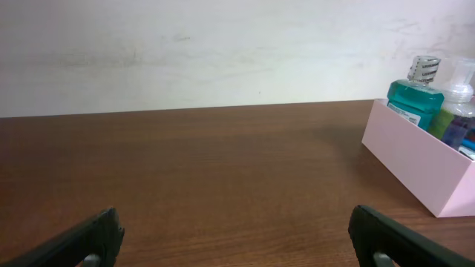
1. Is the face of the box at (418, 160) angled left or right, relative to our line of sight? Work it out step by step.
Normal (right, down, forward): (-1.00, 0.08, -0.05)
Result: Left
